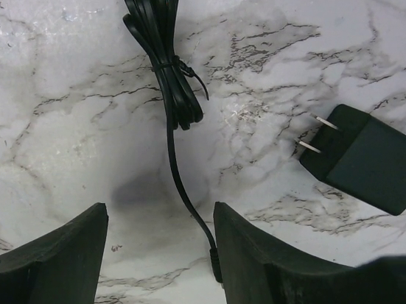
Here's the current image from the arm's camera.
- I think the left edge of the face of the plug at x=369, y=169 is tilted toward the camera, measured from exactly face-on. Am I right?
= Yes.
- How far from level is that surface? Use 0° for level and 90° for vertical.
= 1 degree.
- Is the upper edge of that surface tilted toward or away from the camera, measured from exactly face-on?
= Toward.
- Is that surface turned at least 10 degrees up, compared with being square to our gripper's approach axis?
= Yes.
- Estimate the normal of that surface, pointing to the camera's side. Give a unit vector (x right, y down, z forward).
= x=0.11, y=0.36, z=-0.93
